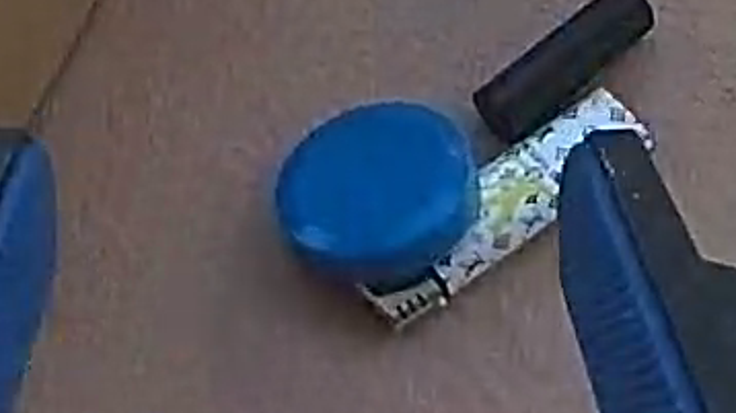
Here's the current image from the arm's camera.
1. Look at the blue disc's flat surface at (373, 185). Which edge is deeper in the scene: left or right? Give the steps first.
Normal (right, down, forward): [-0.24, -0.58, -0.78]
Result: left
